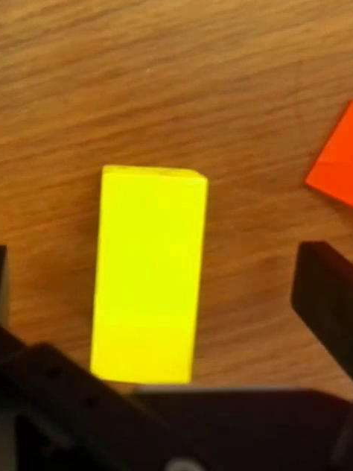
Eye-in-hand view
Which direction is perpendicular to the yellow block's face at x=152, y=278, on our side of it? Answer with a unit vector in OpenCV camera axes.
(0.06, 0.17, -0.98)
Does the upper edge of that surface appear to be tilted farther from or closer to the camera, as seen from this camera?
closer
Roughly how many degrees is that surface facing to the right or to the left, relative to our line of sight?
right by 1 deg
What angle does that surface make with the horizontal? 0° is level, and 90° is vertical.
1 deg
